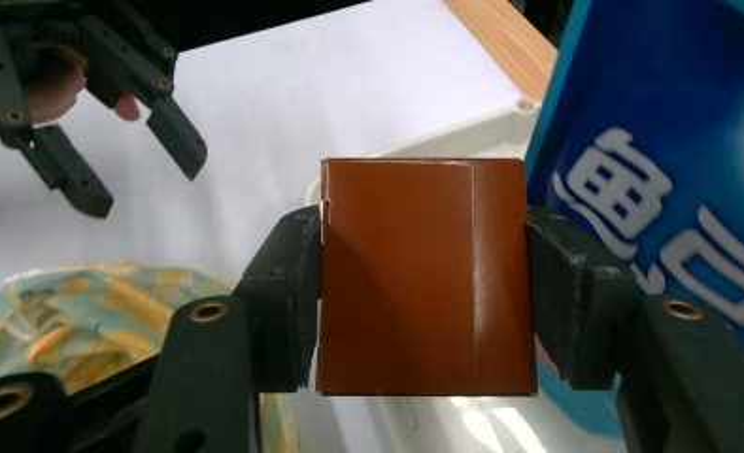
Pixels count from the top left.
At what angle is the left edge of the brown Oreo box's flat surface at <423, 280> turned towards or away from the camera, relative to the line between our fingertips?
0 deg
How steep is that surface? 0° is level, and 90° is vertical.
25 deg
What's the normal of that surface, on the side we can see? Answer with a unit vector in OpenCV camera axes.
(-0.05, -0.09, -0.99)
